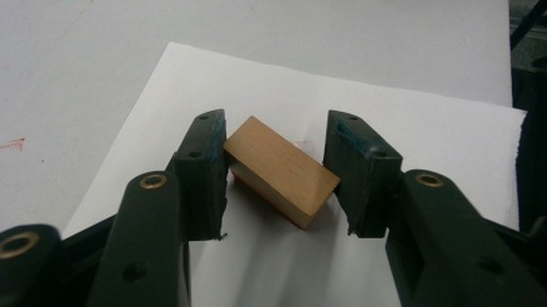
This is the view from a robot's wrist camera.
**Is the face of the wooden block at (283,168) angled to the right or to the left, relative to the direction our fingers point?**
Right.

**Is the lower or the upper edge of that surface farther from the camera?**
Upper.

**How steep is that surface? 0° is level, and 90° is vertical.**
13°.

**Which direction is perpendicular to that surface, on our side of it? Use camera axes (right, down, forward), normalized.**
x=0.22, y=-0.40, z=-0.89

